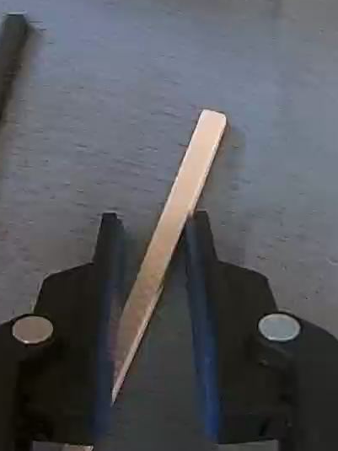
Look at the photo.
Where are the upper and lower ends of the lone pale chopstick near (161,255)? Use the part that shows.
(215,110) and (103,398)
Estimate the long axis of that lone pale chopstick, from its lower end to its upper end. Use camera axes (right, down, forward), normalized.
(0.35, -0.91, 0.22)
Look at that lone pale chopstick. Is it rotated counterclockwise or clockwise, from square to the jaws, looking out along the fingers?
clockwise
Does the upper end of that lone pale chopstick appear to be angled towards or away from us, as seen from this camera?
away from us
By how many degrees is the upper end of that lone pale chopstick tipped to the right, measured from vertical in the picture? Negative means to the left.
21
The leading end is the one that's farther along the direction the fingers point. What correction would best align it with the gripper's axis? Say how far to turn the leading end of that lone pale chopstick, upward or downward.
turn it downward by 48 deg
